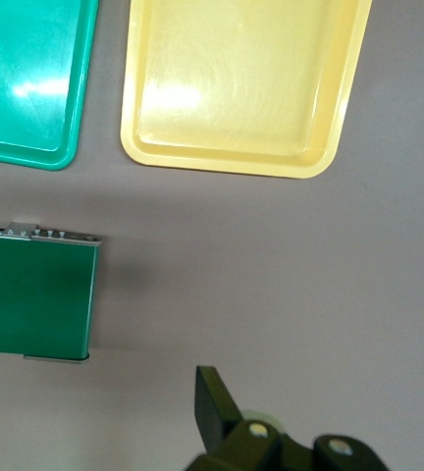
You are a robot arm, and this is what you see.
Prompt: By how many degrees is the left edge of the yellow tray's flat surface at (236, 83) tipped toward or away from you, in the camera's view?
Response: 18 degrees toward

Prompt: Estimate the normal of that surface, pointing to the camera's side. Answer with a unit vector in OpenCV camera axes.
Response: x=0.26, y=0.25, z=-0.93

